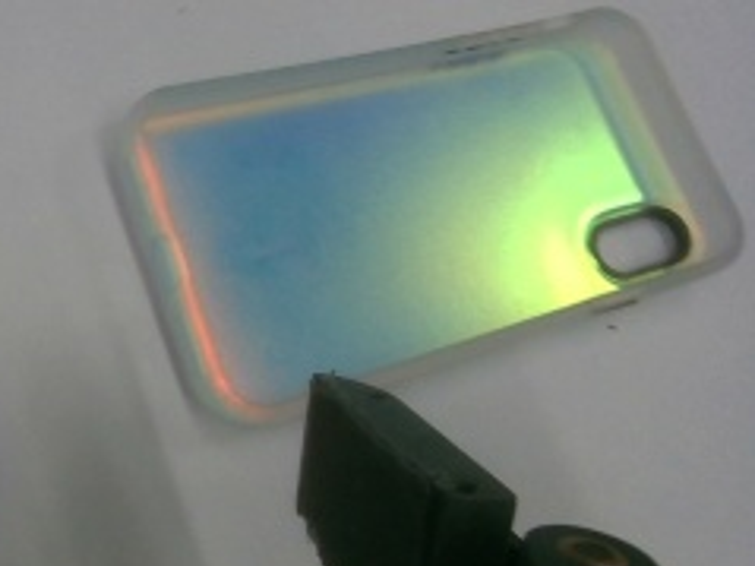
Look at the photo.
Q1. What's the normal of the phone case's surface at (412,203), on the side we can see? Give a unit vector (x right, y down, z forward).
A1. [0.55, -0.28, -0.79]

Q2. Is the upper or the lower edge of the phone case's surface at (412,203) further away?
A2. the upper edge

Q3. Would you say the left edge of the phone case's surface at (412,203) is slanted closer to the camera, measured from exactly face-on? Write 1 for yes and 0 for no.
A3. 1

